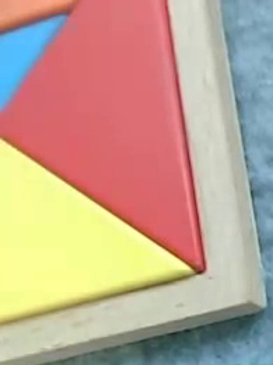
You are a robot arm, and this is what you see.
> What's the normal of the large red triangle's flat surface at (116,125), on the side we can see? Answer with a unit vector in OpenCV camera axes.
x=-0.53, y=-0.35, z=-0.77
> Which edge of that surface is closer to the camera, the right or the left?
the right edge
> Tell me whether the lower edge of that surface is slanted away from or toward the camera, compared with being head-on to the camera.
toward the camera
